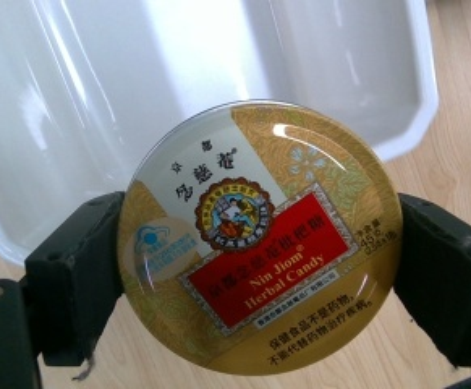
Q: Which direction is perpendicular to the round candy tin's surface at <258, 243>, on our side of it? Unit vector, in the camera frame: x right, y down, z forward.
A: [0.06, 0.20, -0.98]
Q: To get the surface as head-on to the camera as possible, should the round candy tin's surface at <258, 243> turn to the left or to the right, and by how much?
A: turn it left by 7°
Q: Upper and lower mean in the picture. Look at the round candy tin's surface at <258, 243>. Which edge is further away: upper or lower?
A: lower
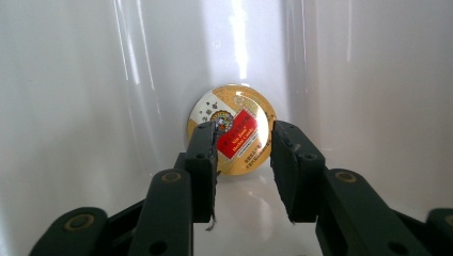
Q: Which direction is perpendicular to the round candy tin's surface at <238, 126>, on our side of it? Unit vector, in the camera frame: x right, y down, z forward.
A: [0.09, 0.10, -0.99]
